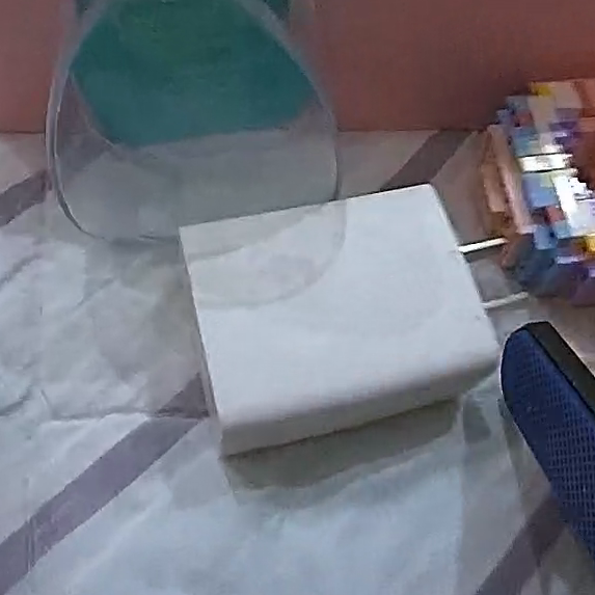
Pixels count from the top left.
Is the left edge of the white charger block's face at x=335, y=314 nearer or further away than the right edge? Nearer
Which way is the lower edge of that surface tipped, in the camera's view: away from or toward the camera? Toward
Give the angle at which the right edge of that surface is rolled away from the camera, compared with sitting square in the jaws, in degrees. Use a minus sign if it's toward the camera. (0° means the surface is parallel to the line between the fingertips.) 0
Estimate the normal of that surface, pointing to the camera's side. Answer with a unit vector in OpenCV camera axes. [0.10, -0.41, -0.91]
